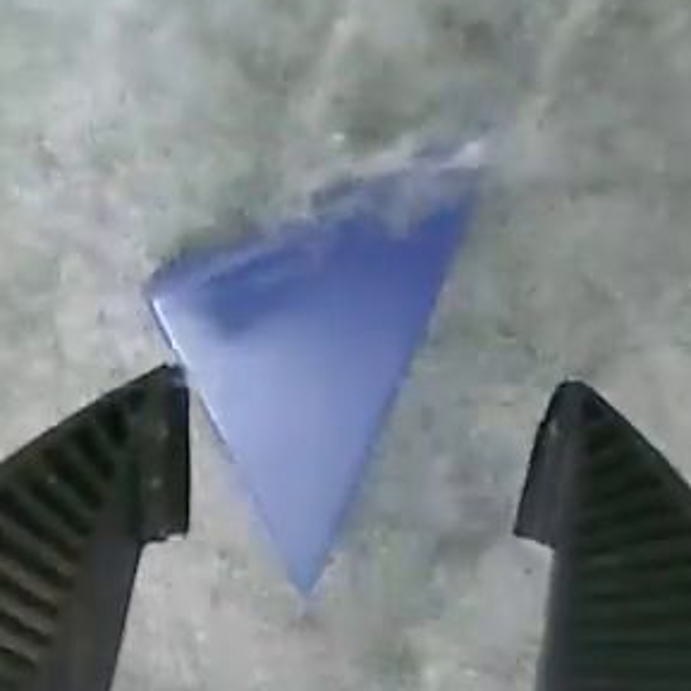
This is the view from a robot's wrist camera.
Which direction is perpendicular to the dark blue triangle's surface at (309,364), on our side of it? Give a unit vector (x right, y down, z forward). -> x=0.11, y=0.17, z=-0.98
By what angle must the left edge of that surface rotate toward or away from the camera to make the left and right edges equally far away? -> Turn it away from the camera by 5°
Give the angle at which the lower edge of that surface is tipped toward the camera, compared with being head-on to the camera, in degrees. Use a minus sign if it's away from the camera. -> -11
